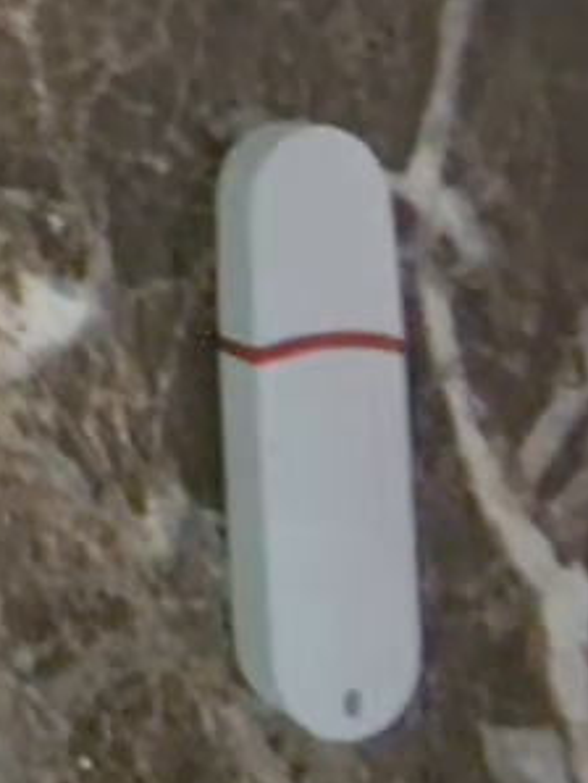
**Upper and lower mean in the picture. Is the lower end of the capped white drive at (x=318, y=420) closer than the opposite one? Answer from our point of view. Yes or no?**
No.

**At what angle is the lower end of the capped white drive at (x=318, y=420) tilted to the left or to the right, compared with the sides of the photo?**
Right by 3 degrees.

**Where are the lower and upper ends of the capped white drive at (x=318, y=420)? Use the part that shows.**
(x=335, y=742) and (x=303, y=122)

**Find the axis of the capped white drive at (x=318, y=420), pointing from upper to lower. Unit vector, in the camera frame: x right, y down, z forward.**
x=-0.02, y=0.98, z=0.21

